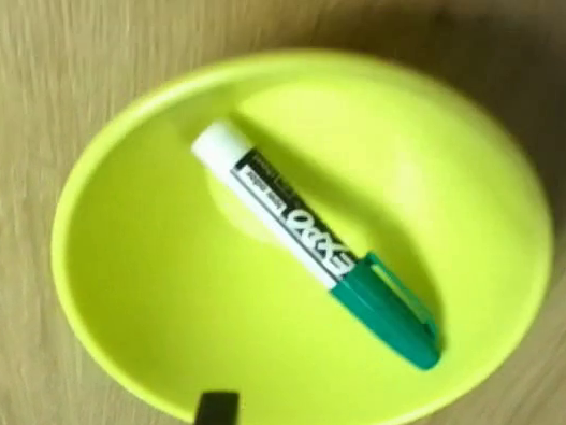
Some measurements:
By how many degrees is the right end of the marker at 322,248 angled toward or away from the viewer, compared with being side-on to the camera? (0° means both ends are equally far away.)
away by 5°

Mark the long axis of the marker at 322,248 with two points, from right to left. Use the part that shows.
439,360 and 202,133

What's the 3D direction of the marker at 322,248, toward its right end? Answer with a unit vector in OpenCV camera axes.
[0.73, 0.69, 0.01]

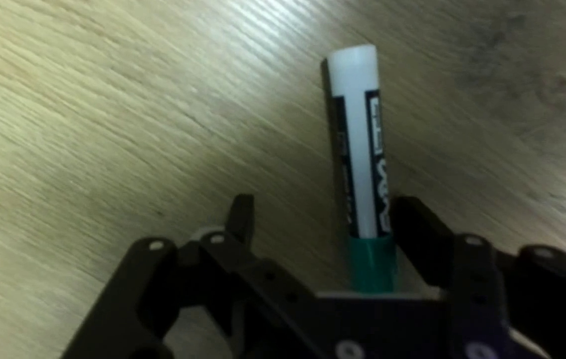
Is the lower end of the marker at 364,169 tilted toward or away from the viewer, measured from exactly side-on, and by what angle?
away by 8°

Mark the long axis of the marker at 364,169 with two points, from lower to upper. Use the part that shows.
375,292 and 352,47

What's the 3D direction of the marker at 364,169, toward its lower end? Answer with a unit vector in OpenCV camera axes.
[0.12, 0.99, 0.13]

